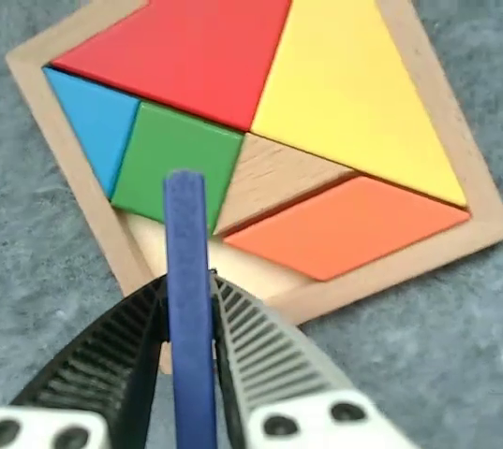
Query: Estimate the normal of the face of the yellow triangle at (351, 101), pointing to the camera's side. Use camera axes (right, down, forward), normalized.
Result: [-0.01, 0.10, -1.00]
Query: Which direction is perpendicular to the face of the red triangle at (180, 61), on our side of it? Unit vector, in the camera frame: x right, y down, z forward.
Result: [-0.02, 0.11, -0.99]
